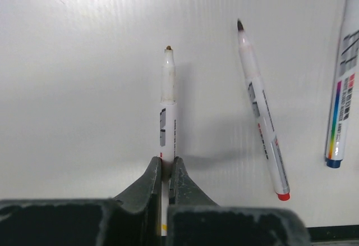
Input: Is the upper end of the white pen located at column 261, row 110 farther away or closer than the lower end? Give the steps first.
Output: Ends: upper column 237, row 20; lower column 285, row 200
Axis, lower to upper (right, down, forward): x=-0.35, y=-0.91, z=-0.21
Result: Closer
